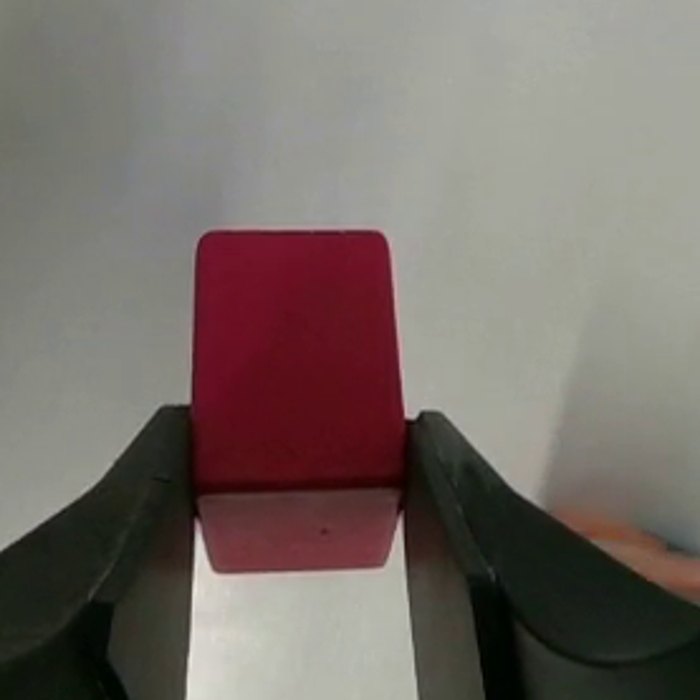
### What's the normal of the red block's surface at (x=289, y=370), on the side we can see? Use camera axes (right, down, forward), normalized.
x=0.08, y=-0.45, z=-0.89

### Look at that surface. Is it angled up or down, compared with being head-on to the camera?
up

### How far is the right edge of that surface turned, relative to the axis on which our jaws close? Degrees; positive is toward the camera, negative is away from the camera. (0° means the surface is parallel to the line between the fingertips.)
-3

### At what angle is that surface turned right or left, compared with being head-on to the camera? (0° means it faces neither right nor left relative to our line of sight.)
right by 1°

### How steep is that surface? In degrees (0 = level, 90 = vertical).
31°

